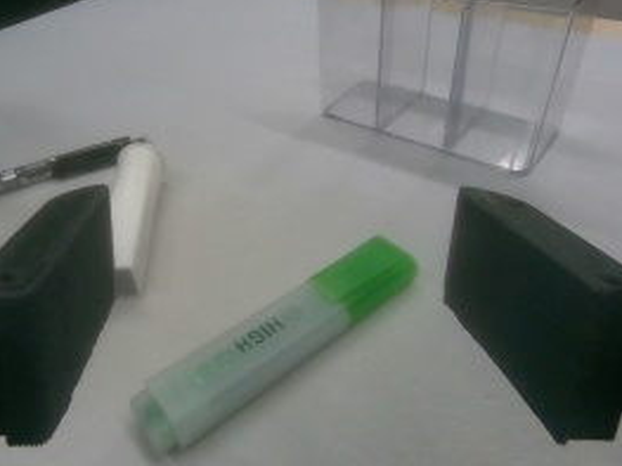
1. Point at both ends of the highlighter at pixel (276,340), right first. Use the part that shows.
(408,249) and (137,435)
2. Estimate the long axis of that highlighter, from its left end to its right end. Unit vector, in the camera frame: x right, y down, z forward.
(0.74, -0.44, 0.51)
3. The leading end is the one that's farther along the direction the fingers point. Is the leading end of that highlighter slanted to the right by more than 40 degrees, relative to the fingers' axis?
yes
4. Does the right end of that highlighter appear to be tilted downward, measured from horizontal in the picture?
no
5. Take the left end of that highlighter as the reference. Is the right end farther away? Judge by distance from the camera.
yes
